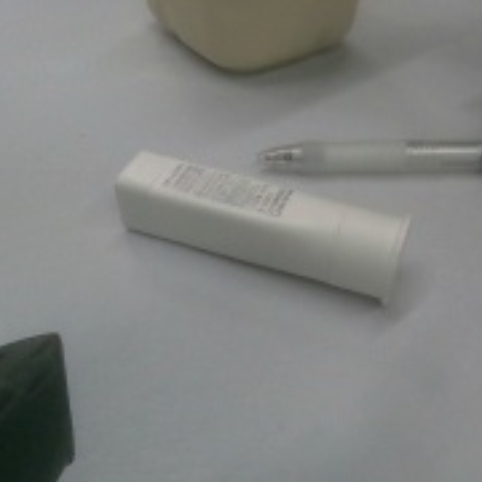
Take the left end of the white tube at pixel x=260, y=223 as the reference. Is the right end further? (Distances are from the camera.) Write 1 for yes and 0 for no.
0
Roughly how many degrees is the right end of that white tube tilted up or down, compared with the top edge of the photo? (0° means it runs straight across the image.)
Down by 17 degrees.
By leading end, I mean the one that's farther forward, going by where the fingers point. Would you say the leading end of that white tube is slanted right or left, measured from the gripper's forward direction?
Left.
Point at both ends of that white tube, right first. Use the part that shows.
x=399, y=265 and x=117, y=180
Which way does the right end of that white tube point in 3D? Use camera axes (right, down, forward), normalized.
x=0.91, y=0.28, z=-0.30
